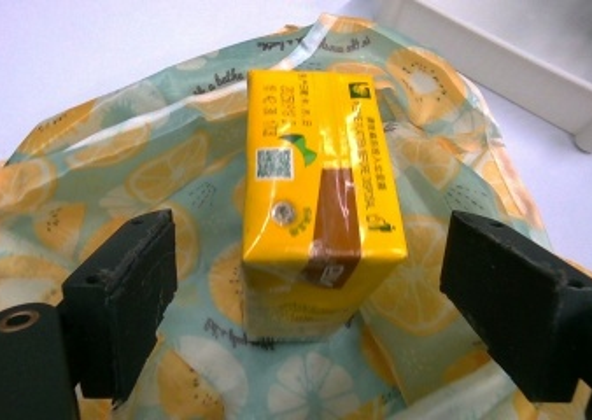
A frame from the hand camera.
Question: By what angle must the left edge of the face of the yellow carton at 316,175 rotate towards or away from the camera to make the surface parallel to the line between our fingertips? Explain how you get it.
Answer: Normal (right, down, forward): [0.12, -0.46, -0.88]
Line between the fingertips: [1.00, 0.00, 0.05]
Result: Turn it 4 deg away from the camera.

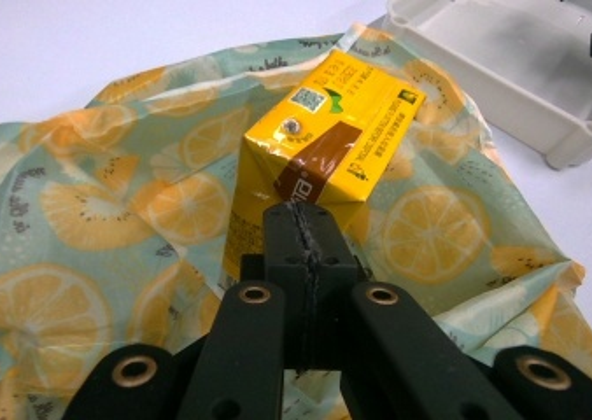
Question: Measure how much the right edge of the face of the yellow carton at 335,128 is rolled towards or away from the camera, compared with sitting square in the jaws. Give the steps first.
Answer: Normal (right, down, forward): [0.23, -0.53, -0.82]
Line between the fingertips: [1.00, 0.00, 0.09]
Result: 9 deg away.

